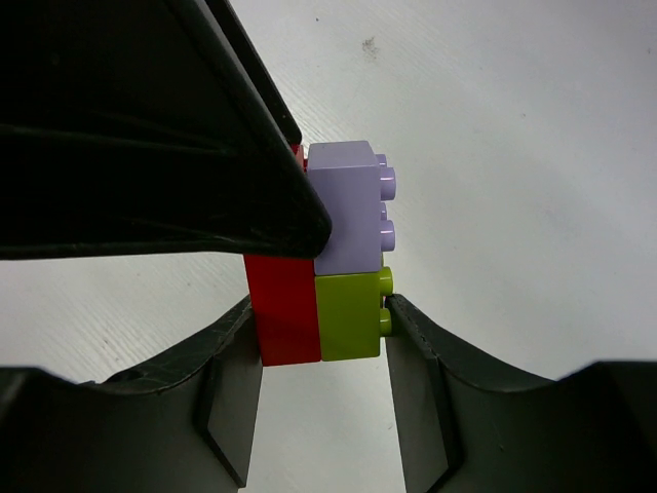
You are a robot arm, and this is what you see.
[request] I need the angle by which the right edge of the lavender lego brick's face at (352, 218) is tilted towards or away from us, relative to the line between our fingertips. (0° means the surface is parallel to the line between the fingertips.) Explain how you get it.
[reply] Normal (right, down, forward): x=0.05, y=0.42, z=-0.91
Line between the fingertips: x=1.00, y=-0.01, z=-0.01
Result: away by 3 deg
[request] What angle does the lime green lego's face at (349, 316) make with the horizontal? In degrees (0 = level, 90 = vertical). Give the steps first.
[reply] Normal (right, down, forward): x=0.07, y=0.44, z=-0.89
Up: x=0.02, y=-0.16, z=-0.99
Result: 36 deg
